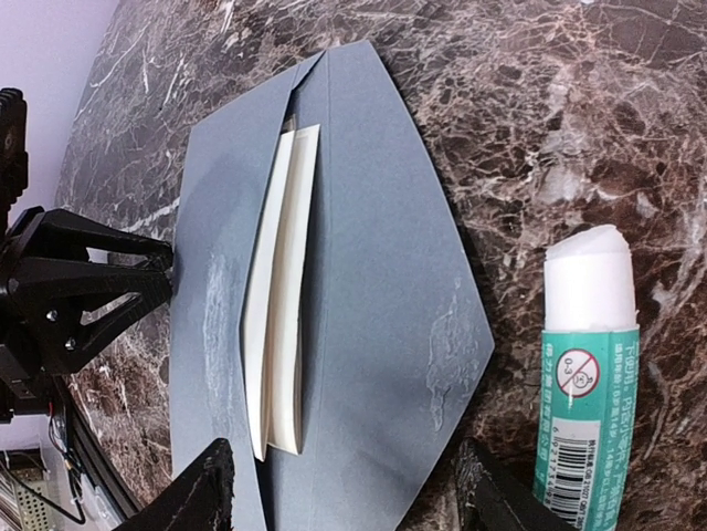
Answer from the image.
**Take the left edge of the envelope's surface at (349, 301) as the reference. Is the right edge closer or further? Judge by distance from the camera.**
Closer.

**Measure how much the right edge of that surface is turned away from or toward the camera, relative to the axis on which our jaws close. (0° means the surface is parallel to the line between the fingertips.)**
34° toward.

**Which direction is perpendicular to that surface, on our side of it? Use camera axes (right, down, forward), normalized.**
x=-0.54, y=-0.13, z=-0.83

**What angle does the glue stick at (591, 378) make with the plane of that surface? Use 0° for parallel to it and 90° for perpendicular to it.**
1°.

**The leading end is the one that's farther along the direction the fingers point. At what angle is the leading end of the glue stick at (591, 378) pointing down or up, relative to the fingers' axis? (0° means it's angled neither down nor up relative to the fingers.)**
57° up.

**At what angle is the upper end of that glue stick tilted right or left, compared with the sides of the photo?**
4° right.

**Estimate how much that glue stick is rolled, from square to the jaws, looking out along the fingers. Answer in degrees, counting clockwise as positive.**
2

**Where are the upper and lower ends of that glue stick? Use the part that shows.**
(588, 227) and (568, 529)

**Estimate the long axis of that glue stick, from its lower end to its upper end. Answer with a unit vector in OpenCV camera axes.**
x=0.02, y=-0.99, z=0.13

